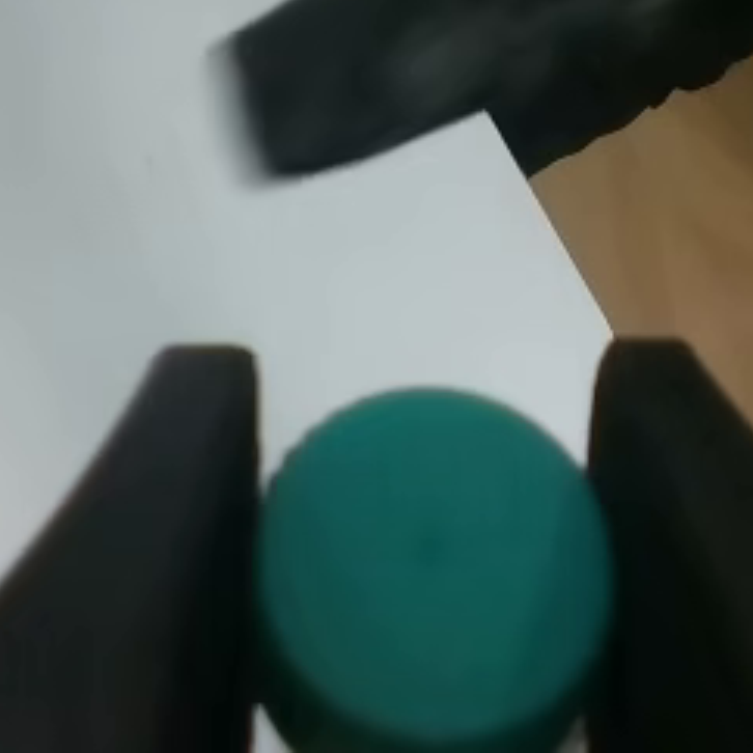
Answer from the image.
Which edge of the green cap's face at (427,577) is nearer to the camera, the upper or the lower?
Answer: Lower
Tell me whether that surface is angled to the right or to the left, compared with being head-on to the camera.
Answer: Right
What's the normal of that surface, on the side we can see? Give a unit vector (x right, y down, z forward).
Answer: (0.11, -0.58, -0.80)
